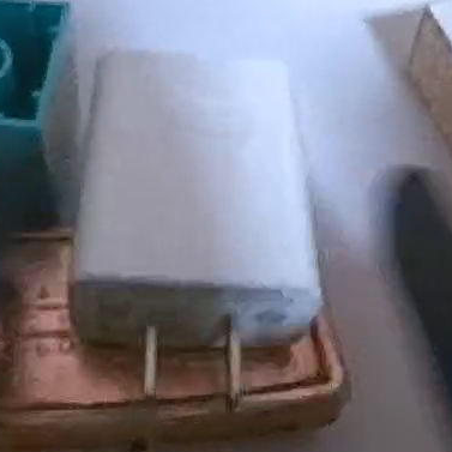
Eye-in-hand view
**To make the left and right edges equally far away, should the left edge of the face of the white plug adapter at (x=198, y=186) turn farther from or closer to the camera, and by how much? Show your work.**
Normal (right, down, forward): x=0.11, y=-0.51, z=-0.85
Result: turn it 6 deg farther from the camera

